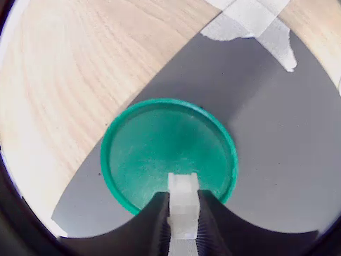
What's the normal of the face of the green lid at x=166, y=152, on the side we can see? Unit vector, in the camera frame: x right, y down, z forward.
x=-0.13, y=0.06, z=-0.99
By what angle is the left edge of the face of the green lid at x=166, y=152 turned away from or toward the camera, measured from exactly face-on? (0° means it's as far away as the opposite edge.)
away by 9°
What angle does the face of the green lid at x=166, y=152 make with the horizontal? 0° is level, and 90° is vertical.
1°
